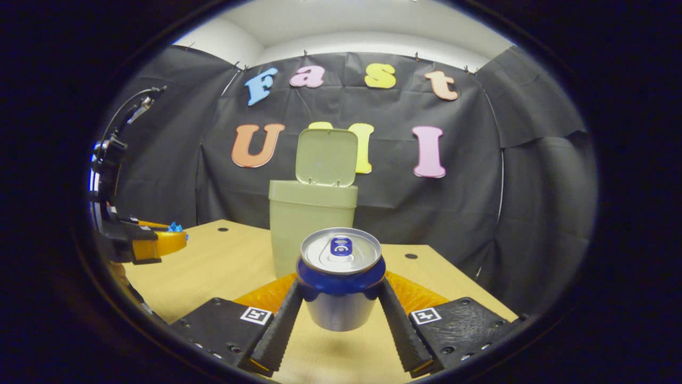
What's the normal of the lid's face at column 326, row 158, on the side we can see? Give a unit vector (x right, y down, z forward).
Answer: [-0.03, 0.12, -0.99]
